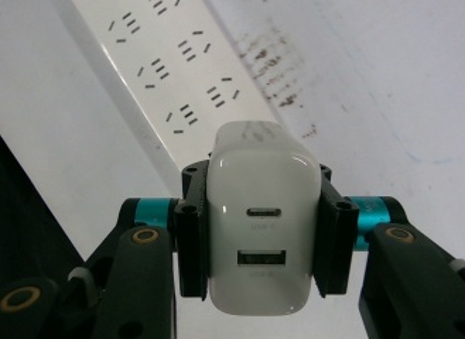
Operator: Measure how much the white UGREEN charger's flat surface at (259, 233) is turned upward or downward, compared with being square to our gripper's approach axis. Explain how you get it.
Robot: Normal (right, down, forward): [0.03, 0.25, -0.97]
Fingers: [-0.04, -0.31, 0.95]
Result: up by 4°
